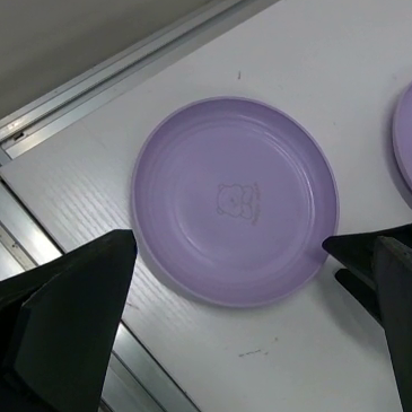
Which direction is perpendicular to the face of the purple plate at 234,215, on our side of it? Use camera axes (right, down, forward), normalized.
x=0.20, y=-0.22, z=-0.95
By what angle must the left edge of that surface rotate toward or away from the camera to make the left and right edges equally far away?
Turn it 15 deg away from the camera
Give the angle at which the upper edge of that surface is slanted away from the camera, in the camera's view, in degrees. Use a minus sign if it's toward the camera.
12
